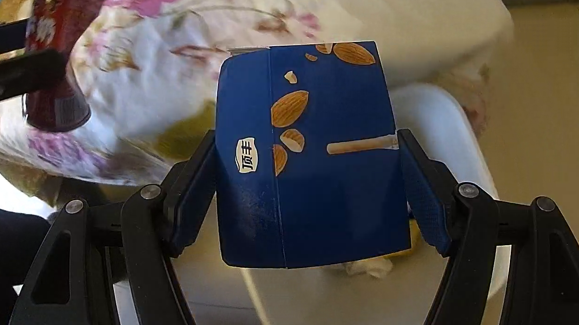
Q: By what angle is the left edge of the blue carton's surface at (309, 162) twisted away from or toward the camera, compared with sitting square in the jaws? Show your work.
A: Normal (right, down, forward): x=-0.07, y=-0.14, z=-0.99
Line between the fingertips: x=1.00, y=0.01, z=-0.07
Result: 0°
